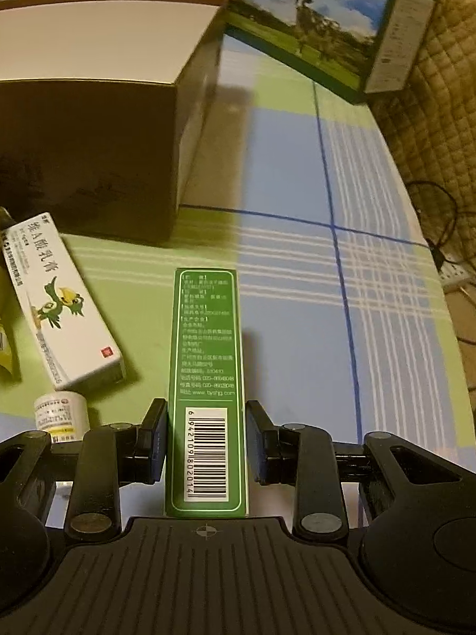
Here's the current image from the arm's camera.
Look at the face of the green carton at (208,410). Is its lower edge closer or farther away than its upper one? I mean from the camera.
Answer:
Closer
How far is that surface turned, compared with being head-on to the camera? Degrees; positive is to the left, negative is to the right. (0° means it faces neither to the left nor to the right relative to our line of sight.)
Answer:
-2
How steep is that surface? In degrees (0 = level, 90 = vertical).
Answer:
4 degrees
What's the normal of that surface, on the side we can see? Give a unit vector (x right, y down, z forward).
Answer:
[0.09, -0.53, -0.84]
